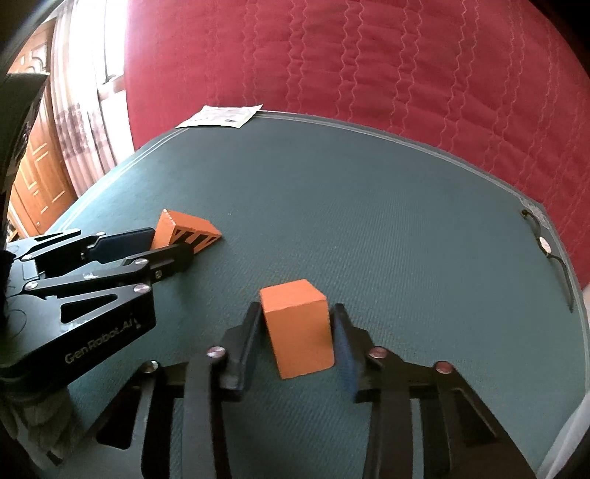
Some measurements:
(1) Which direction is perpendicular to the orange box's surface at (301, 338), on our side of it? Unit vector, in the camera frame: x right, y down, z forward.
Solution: x=0.14, y=-0.04, z=-0.99
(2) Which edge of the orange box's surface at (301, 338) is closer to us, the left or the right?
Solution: Left.
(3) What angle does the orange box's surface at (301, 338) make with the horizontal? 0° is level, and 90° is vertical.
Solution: 41°.
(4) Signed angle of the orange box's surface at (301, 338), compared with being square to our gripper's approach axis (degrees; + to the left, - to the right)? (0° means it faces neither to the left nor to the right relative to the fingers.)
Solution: -9
